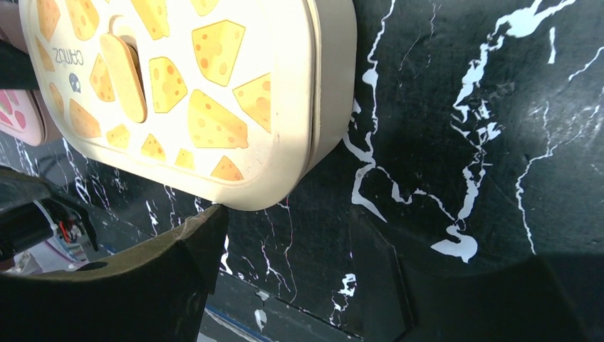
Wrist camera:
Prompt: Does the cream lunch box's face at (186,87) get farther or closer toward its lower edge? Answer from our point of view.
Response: farther

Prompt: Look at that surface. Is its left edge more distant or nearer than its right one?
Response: more distant

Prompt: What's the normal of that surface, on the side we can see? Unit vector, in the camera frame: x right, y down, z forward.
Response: [-0.48, 0.33, -0.81]

